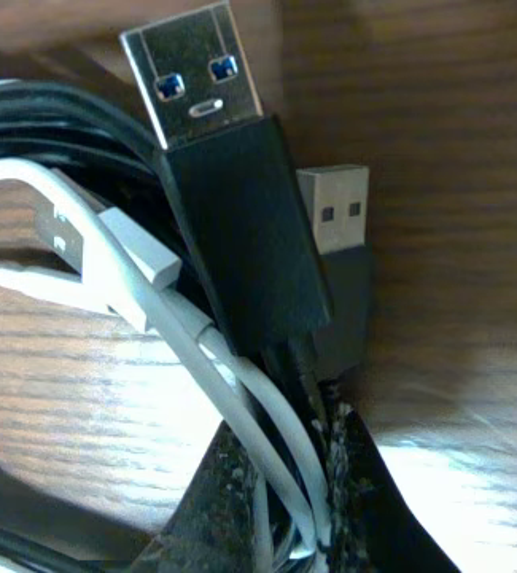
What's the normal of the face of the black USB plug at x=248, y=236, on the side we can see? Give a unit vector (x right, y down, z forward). (0.05, 0.23, -0.97)
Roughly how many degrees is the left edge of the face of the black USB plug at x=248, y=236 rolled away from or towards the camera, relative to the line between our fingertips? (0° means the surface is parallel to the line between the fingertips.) 5° towards the camera.
